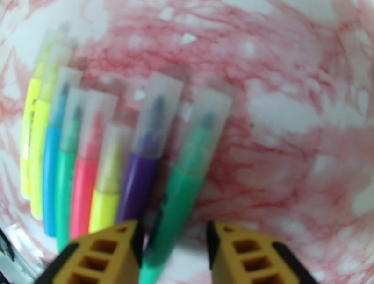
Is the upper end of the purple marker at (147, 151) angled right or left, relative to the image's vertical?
Right.
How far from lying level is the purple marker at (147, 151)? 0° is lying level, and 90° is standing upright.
11 degrees.
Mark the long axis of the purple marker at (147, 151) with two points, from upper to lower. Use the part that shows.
(170, 76) and (126, 225)
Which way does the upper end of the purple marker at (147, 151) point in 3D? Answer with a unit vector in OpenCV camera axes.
x=0.29, y=-0.96, z=0.00
